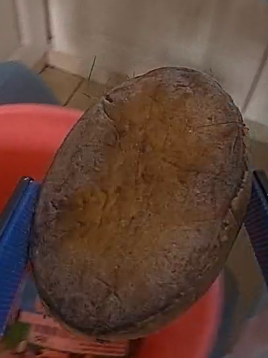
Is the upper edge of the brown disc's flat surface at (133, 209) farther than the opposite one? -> yes
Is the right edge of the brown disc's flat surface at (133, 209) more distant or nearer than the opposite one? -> nearer
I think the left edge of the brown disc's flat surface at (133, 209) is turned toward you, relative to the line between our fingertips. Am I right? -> no
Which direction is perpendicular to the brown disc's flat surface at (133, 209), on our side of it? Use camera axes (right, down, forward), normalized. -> x=-0.17, y=-0.52, z=-0.83
